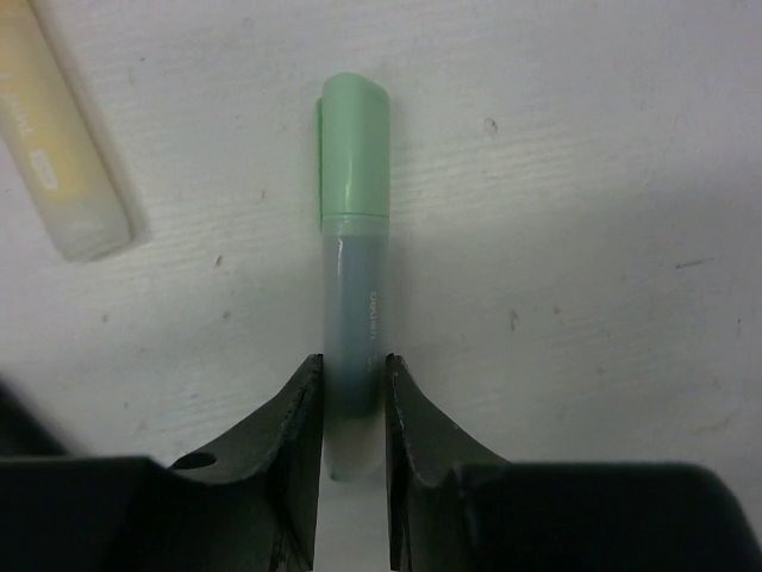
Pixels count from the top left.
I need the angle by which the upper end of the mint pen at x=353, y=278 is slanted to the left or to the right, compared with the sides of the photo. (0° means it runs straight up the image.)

right by 1°

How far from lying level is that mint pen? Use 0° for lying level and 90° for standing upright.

3°

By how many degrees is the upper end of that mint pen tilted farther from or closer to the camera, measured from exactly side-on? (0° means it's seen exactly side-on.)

0°

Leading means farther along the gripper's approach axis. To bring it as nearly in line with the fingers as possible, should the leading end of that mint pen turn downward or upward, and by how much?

turn it down by 43°

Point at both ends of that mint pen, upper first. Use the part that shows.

x=355, y=74 and x=351, y=479

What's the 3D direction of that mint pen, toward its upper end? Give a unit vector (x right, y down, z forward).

(0.01, -1.00, -0.02)

